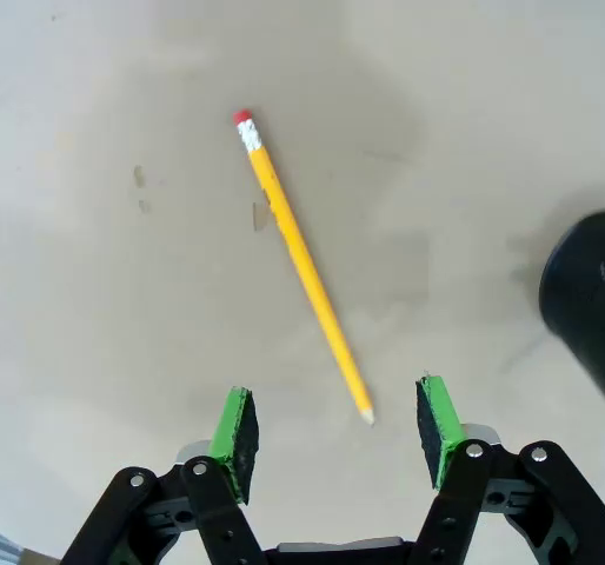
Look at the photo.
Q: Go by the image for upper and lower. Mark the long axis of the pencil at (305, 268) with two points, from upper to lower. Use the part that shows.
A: (239, 111) and (372, 424)
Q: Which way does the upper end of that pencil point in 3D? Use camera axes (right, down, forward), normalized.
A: [-0.37, -0.83, -0.41]
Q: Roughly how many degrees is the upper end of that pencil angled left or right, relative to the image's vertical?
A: left by 23°
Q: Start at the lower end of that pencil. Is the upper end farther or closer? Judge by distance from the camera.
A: closer
